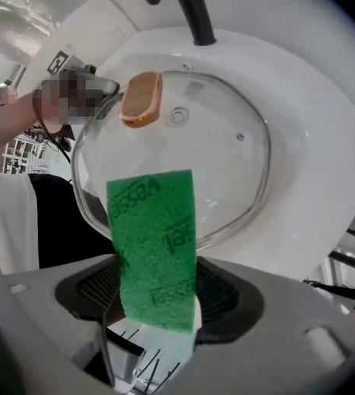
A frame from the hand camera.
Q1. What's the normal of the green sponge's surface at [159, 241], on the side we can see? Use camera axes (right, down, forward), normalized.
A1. (0.07, -0.05, -1.00)

